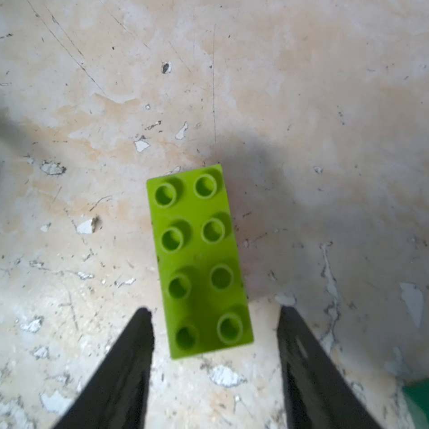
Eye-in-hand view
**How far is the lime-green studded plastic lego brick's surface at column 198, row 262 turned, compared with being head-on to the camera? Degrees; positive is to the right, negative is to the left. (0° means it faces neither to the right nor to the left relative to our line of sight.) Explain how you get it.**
Normal (right, down, forward): (0.00, -0.01, -1.00)
Result: -3

